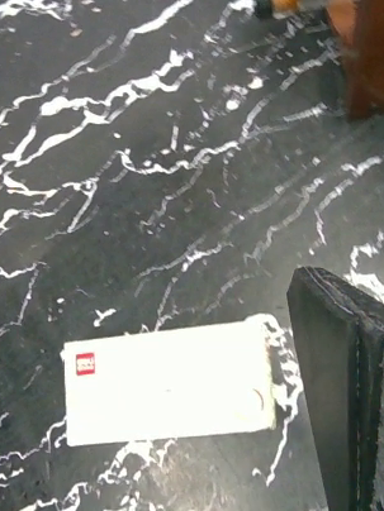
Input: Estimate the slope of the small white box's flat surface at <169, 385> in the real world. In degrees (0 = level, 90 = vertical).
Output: 1°
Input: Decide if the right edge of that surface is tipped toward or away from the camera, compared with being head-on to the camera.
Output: Toward the camera
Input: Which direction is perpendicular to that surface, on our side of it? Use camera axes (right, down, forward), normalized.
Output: x=-0.17, y=-0.23, z=-0.96
